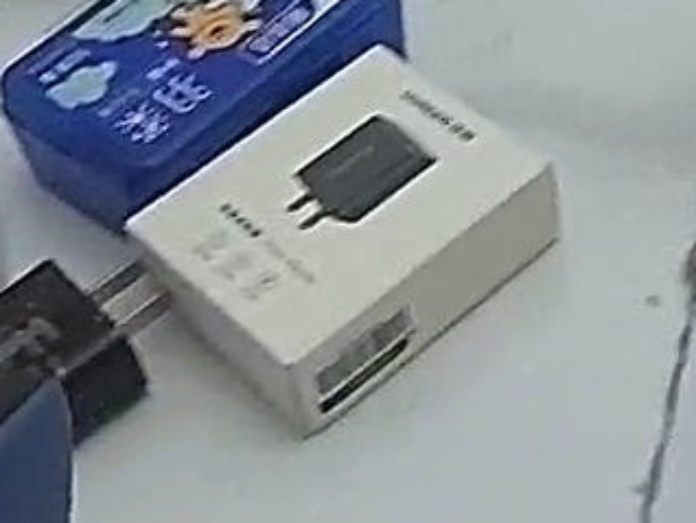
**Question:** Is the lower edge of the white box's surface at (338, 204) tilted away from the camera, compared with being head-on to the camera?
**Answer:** No.

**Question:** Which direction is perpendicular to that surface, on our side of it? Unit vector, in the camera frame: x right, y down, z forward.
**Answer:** [-0.15, -0.62, -0.77]

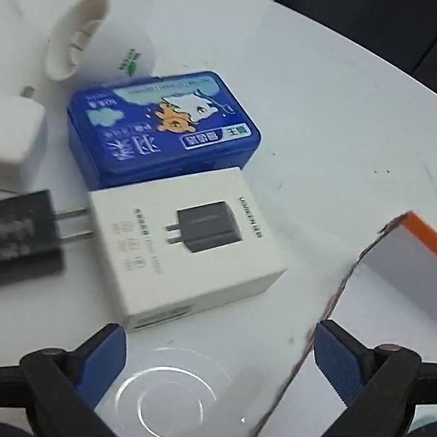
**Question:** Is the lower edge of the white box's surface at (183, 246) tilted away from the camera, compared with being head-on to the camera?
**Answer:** No.

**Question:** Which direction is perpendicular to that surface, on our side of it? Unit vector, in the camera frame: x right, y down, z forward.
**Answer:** [0.28, -0.52, -0.81]

